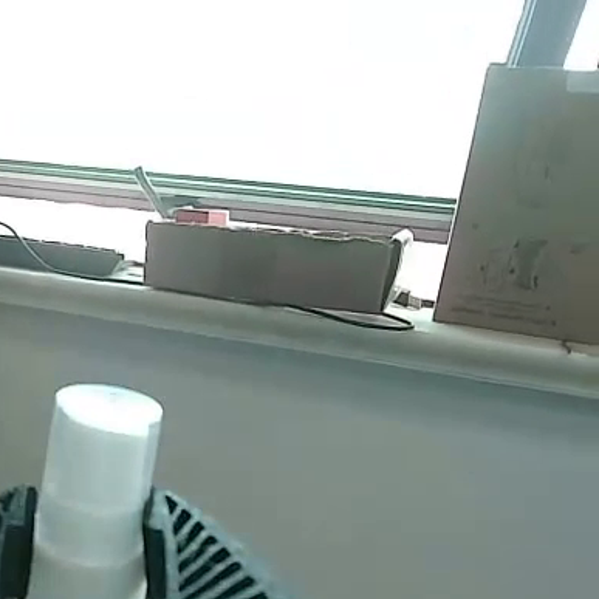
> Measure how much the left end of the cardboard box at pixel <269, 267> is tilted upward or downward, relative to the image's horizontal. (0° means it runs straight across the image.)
6° upward
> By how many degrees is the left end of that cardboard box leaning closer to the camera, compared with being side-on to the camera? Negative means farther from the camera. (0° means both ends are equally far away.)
-14
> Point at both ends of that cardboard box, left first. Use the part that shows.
<145, 255> and <404, 281>
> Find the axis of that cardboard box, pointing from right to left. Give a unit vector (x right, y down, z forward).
x=-0.97, y=-0.13, z=0.20
